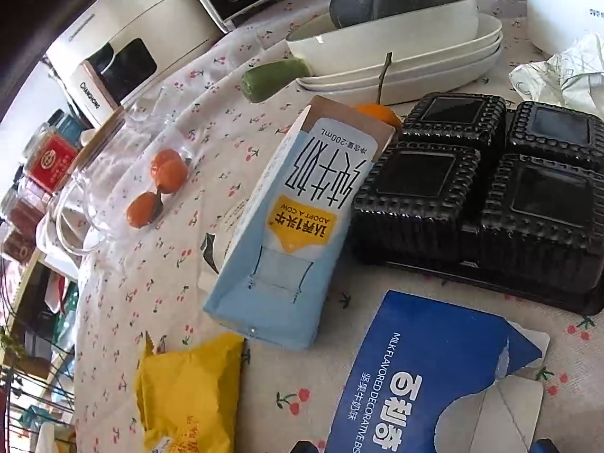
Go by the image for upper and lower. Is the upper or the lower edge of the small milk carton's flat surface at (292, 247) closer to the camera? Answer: Lower.
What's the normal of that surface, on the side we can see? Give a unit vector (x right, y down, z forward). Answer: [0.07, -0.41, -0.91]
